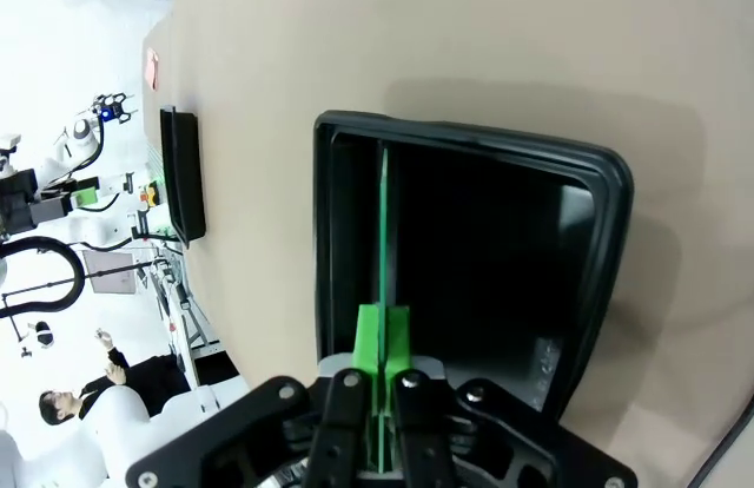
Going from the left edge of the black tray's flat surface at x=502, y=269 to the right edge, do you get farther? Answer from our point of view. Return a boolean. false
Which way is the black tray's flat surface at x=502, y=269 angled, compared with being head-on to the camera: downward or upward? downward
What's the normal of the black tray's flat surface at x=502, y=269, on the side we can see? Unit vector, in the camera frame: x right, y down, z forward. x=-0.79, y=0.19, z=-0.58
